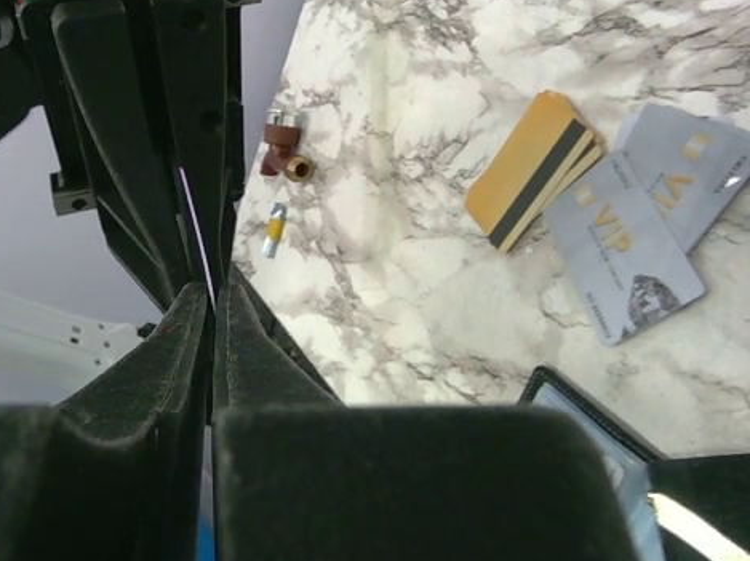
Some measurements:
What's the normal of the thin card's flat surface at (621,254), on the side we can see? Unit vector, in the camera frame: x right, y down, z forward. x=-0.82, y=-0.18, z=-0.54
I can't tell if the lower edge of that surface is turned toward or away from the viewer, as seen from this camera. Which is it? toward
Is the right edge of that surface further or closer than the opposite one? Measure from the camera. closer
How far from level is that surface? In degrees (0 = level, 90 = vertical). 0 deg
